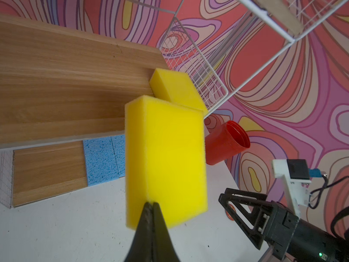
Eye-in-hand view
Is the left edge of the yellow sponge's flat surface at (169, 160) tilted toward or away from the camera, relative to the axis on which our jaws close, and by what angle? 34° toward
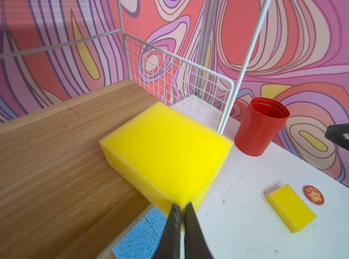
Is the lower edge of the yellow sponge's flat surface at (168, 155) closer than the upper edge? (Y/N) Y
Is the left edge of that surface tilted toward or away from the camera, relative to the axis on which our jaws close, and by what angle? 2° toward
